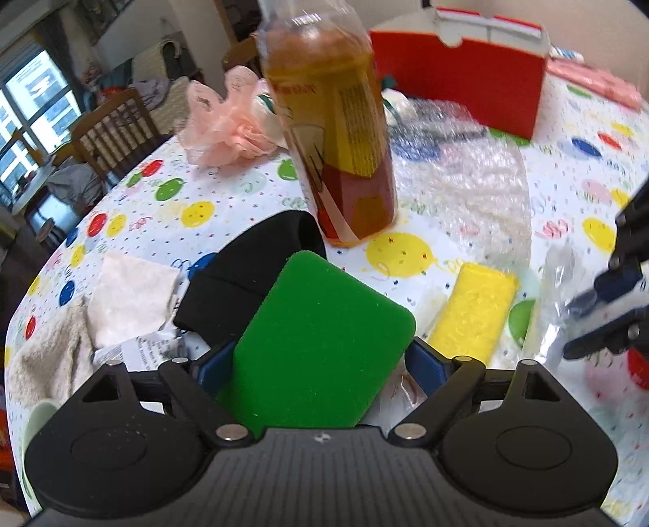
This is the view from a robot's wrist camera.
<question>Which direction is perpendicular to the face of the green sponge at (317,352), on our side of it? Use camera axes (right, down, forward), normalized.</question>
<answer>[-0.18, -0.25, -0.95]</answer>
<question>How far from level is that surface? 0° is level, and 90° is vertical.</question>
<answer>21 deg</answer>
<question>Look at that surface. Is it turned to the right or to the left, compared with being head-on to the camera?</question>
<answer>left</answer>
